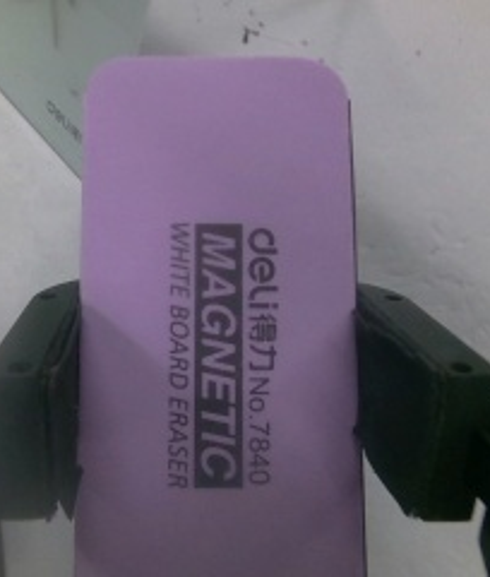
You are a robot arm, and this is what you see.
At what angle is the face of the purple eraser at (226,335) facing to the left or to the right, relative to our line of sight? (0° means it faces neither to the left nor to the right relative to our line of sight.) 4 degrees right
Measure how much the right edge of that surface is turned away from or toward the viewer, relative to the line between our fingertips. 3 degrees toward
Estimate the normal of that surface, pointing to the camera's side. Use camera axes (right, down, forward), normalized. [0.10, -0.06, -0.99]
